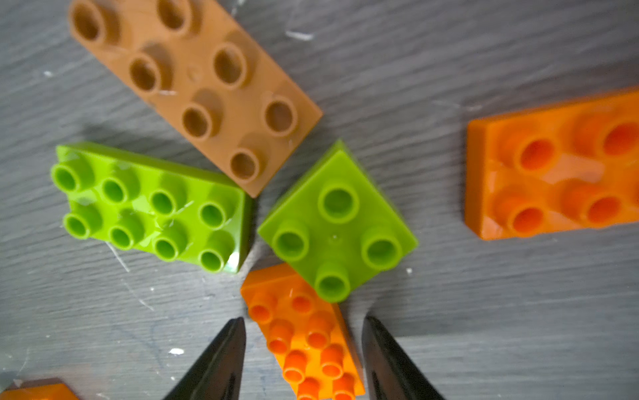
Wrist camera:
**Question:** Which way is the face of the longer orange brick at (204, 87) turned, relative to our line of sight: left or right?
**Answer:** Left

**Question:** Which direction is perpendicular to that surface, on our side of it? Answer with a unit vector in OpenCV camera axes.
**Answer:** [-0.15, 0.35, -0.92]

